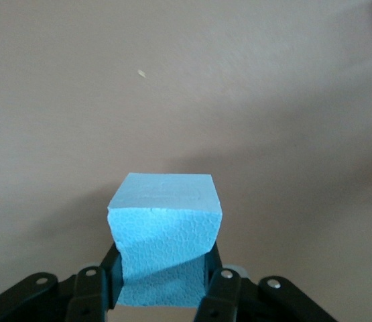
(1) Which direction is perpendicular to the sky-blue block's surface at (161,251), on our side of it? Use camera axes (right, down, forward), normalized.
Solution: (0.03, 0.26, -0.97)
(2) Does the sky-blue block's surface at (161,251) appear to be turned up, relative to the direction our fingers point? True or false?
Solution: False.
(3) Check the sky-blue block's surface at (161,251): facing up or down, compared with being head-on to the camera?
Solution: Down.
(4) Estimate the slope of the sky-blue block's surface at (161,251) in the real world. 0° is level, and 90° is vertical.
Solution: 16 deg.
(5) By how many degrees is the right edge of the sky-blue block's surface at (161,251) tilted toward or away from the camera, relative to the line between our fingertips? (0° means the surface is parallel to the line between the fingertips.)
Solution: 1 deg away from the camera.
